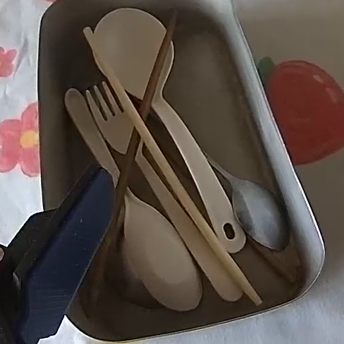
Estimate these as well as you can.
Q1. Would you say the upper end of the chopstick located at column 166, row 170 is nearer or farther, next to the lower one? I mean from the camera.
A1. farther

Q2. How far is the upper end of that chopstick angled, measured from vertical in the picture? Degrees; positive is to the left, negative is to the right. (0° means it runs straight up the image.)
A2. 32

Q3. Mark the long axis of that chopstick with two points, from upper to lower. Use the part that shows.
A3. column 86, row 27 and column 260, row 305

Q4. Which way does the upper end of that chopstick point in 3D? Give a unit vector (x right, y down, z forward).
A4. (-0.51, -0.81, 0.29)

